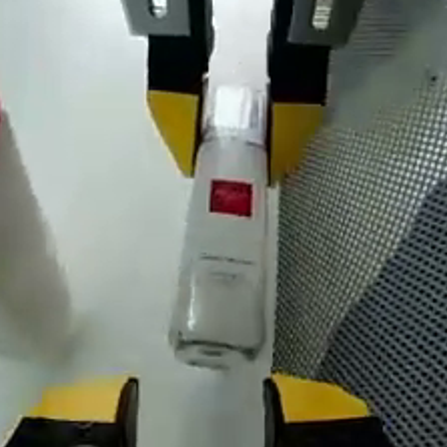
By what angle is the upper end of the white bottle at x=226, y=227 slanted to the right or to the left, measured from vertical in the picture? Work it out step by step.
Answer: Ends: upper x=234, y=87; lower x=216, y=367
Result: to the right by 4 degrees
